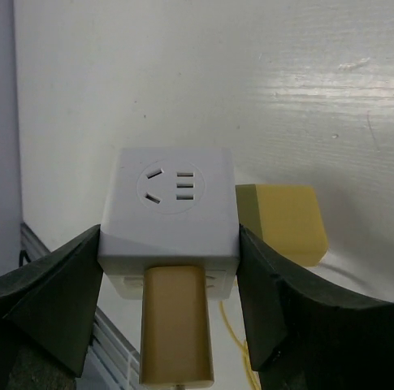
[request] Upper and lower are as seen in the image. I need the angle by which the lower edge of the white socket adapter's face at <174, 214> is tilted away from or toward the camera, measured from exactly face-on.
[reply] Toward the camera by 31 degrees.
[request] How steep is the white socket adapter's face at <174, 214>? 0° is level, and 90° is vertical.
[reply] 63 degrees.
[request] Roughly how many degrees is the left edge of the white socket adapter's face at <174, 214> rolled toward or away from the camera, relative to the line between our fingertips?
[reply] Toward the camera by 2 degrees.
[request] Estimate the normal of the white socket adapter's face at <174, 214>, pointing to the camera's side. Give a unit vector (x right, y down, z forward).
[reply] (0.06, -0.57, -0.82)
